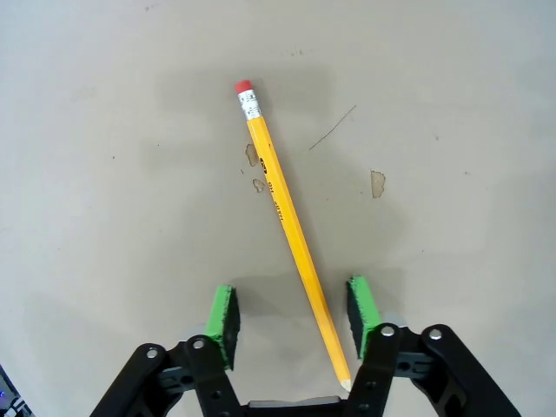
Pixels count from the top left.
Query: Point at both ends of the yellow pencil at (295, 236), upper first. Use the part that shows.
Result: (240, 81) and (348, 390)
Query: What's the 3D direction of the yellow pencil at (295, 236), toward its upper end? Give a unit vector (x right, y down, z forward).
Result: [-0.33, -0.92, -0.20]
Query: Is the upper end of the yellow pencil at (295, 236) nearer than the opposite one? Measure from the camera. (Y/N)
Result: Y
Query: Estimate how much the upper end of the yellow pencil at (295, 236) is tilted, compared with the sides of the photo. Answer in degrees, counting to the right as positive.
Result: -19
